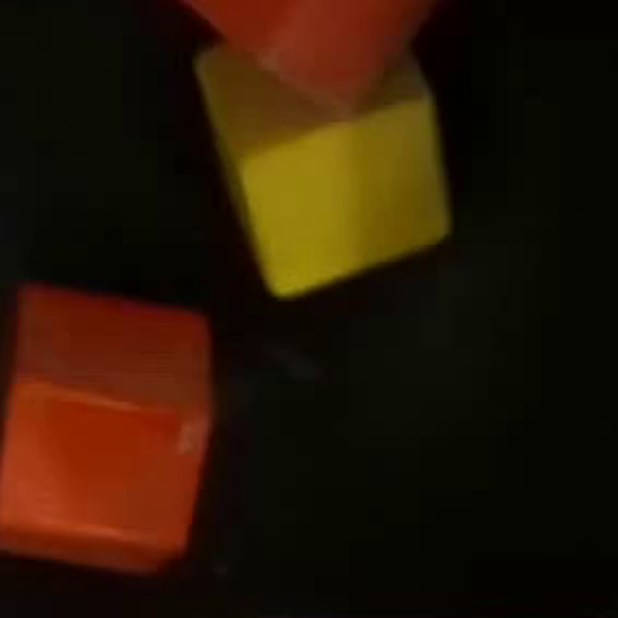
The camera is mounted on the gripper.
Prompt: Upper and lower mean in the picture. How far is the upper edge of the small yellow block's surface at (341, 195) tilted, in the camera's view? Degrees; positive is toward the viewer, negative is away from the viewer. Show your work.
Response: Normal (right, down, forward): x=0.27, y=0.38, z=-0.89
Result: 19

